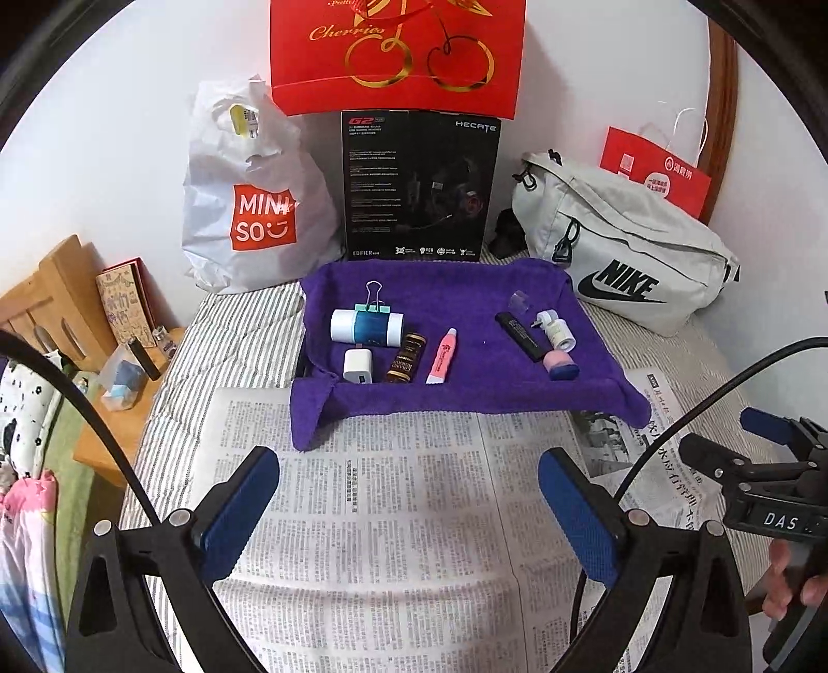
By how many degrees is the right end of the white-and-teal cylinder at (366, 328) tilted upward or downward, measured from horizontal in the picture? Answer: 5° down
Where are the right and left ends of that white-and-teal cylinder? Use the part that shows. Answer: (402, 332) and (330, 325)
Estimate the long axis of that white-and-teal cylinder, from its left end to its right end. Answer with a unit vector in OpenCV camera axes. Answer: x=1.00, y=0.10, z=-0.01
